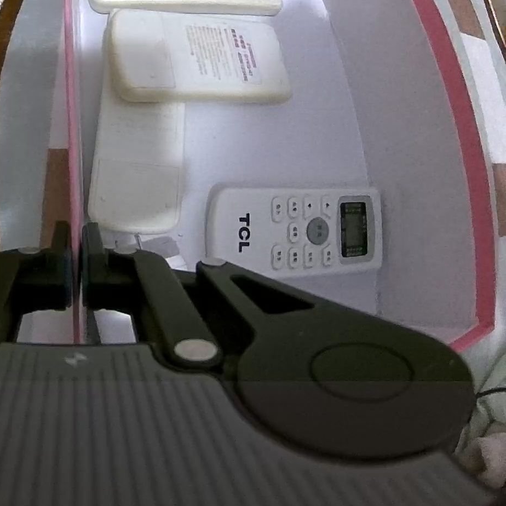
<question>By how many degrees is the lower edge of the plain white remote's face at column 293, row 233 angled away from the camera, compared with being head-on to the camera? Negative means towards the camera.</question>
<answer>-5</answer>
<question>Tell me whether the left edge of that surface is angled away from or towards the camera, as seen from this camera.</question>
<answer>towards</answer>
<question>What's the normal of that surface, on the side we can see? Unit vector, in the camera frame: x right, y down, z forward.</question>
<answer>[0.36, -0.03, -0.93]</answer>
